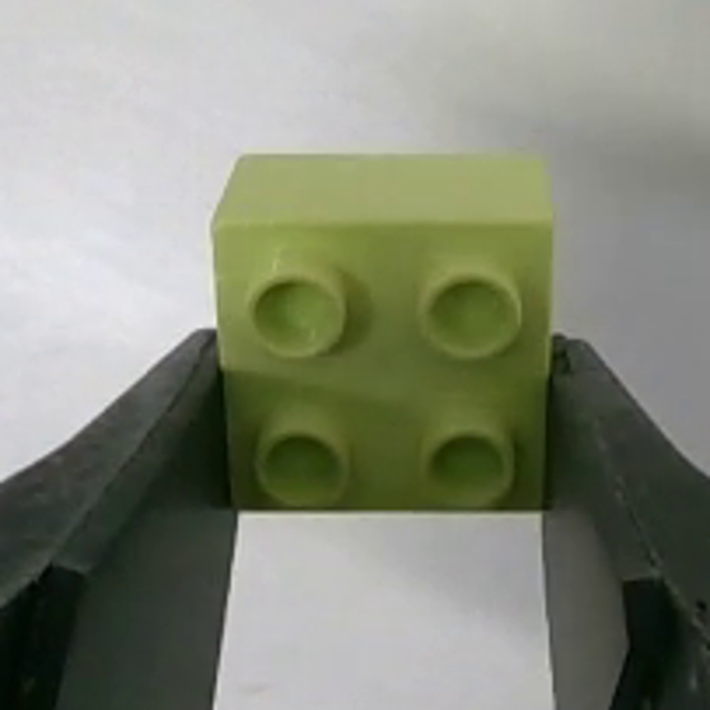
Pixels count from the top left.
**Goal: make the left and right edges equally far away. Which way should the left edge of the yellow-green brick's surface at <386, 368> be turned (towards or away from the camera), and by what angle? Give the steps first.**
Normal (right, down, forward): x=-0.04, y=0.46, z=-0.89
Result: Turn it towards the camera by 1 deg.

